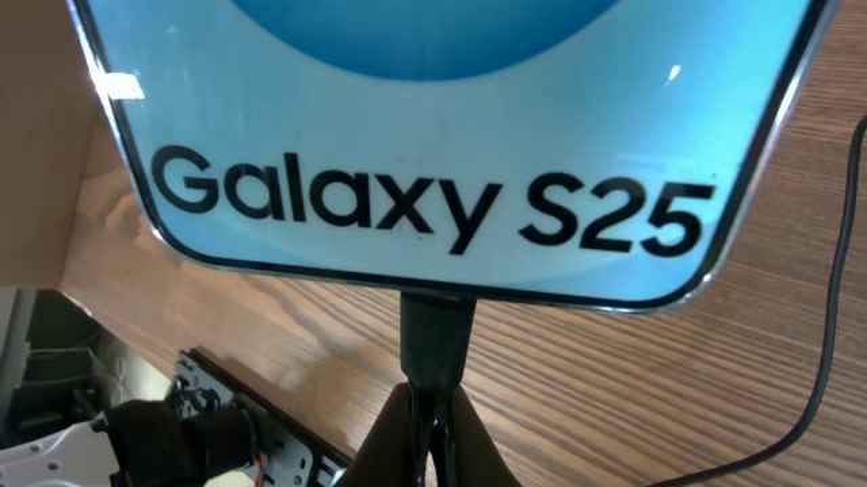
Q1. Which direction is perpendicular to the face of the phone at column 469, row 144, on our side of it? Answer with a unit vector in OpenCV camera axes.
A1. [-0.15, 0.43, -0.89]

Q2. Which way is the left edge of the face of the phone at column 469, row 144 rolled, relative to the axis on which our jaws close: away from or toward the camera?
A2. Away

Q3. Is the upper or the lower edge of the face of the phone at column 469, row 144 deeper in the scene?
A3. Lower

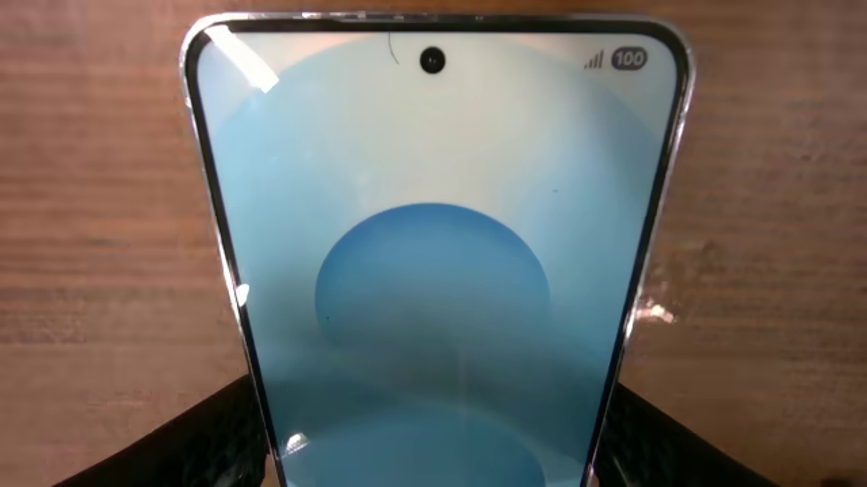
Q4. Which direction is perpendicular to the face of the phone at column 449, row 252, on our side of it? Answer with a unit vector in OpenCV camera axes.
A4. [-0.03, 0.43, -0.90]

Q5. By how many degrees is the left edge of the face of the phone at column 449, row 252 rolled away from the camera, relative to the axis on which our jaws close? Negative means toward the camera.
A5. 2

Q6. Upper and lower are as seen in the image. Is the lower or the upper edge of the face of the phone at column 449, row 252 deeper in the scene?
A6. Lower

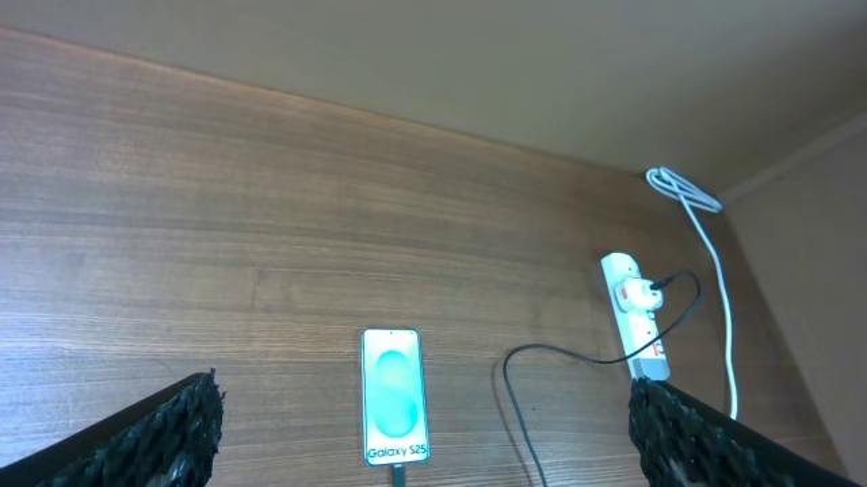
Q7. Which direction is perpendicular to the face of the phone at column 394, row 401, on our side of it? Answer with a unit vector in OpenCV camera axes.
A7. [0.35, -0.45, -0.82]

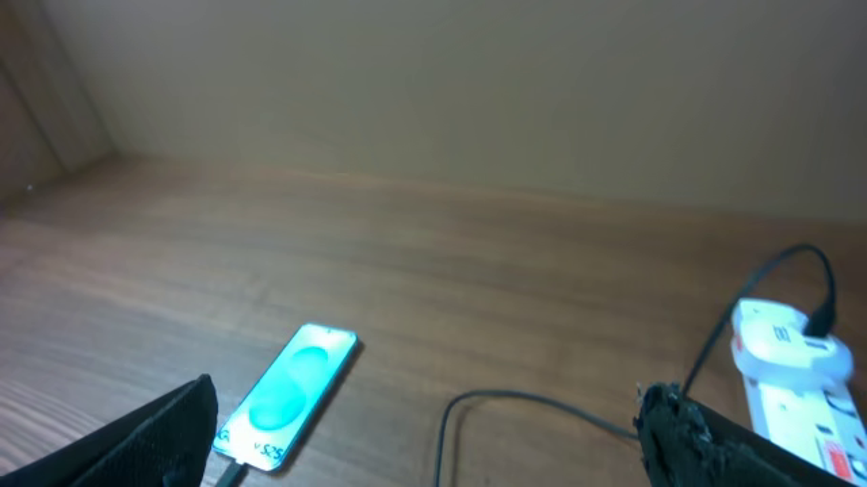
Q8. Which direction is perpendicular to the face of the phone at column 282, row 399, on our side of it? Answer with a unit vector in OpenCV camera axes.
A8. [-0.11, -0.82, -0.56]

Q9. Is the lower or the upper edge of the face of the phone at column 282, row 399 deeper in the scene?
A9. Upper

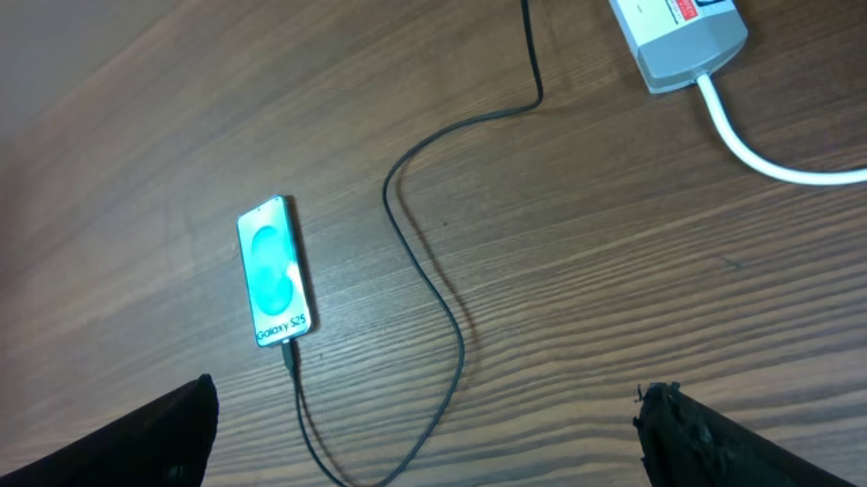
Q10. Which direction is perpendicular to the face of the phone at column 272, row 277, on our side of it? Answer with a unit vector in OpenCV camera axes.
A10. [-0.42, -0.15, -0.90]

